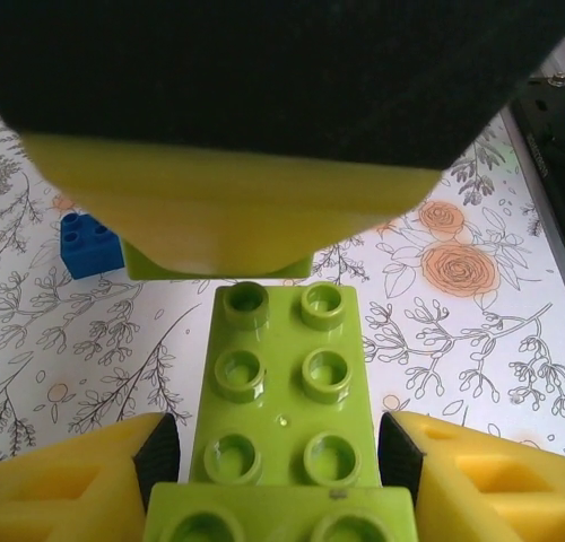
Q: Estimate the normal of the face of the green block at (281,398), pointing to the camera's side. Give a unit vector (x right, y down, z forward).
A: x=-0.01, y=-0.65, z=-0.76
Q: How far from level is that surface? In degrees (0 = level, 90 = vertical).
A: 2 deg
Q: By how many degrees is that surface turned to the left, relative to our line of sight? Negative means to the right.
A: 0
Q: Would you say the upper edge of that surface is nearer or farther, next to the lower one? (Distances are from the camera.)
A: farther
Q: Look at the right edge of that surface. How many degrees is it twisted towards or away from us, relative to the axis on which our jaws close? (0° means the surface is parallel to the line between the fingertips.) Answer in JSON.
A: {"direction": "none", "degrees": 0}
